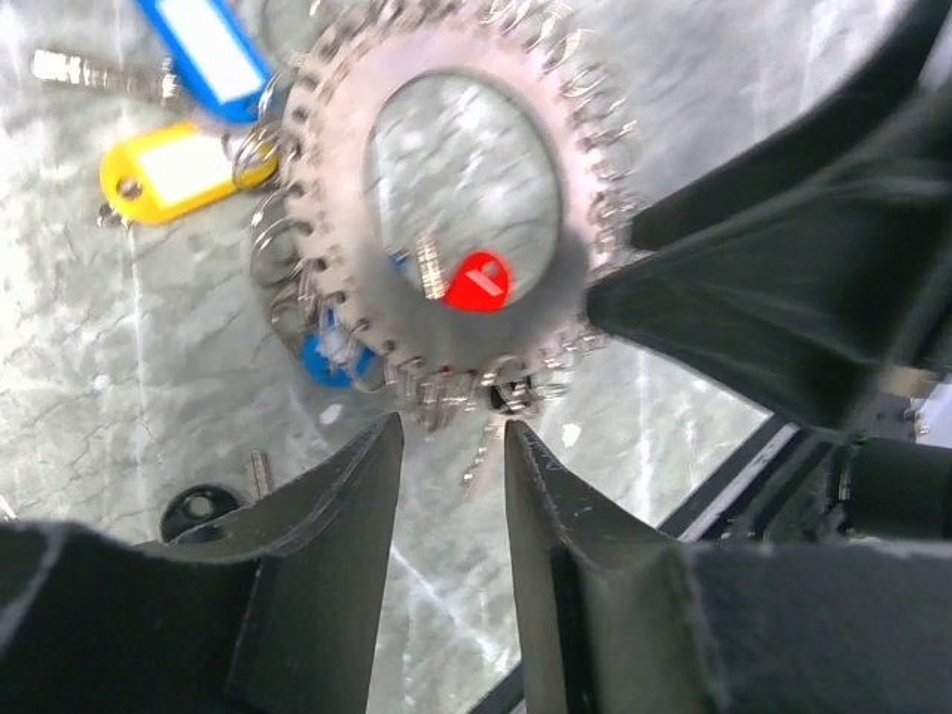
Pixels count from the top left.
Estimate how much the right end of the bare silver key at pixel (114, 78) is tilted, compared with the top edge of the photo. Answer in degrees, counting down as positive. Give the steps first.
Ends: right (186, 92); left (31, 62)
Result: 11
